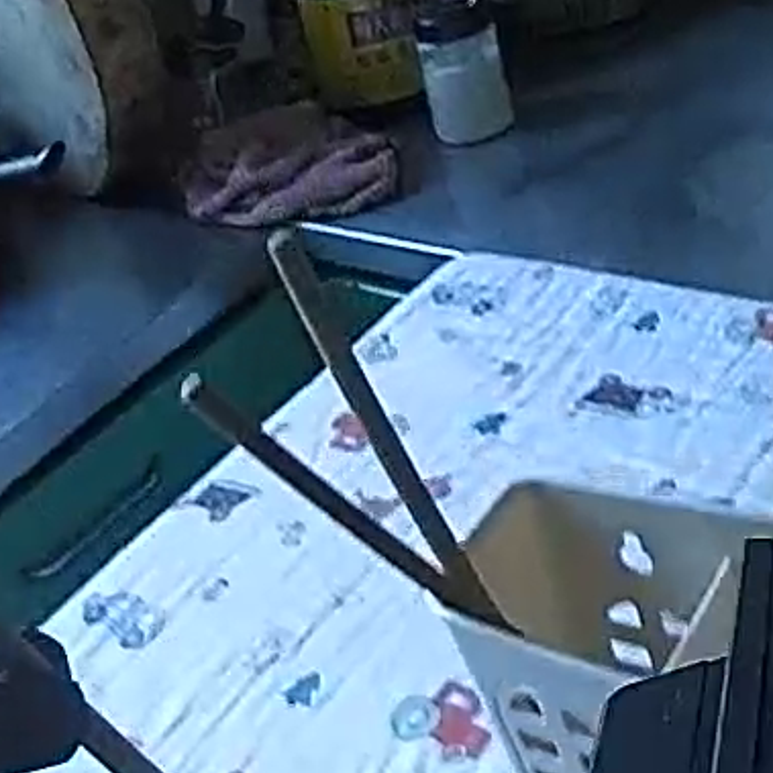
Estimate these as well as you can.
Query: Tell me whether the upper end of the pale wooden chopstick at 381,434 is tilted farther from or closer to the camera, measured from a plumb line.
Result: farther from the camera
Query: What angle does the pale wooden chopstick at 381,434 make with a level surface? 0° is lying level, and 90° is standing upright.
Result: 77°
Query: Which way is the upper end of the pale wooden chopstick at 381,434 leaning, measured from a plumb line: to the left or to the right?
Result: to the left
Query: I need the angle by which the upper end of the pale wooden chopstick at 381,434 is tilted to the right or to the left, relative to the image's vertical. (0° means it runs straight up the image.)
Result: 29° to the left
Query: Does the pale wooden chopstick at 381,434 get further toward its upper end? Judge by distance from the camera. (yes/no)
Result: no
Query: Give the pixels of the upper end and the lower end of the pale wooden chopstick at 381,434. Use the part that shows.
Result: 275,232 and 495,631
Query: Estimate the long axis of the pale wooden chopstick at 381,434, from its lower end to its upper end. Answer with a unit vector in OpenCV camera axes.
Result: x=-0.44, y=-0.82, z=-0.37
